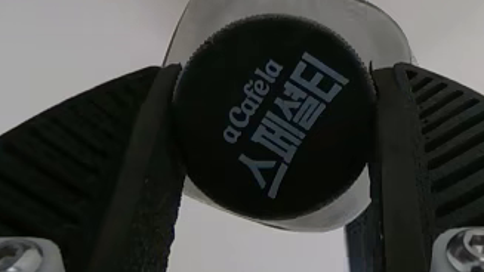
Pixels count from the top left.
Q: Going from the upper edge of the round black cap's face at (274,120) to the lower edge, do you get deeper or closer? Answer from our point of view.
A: deeper
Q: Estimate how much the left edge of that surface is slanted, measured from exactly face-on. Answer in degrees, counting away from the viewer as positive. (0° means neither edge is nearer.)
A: 6
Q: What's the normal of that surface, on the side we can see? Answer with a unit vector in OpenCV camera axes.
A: [-0.16, 0.27, -0.95]
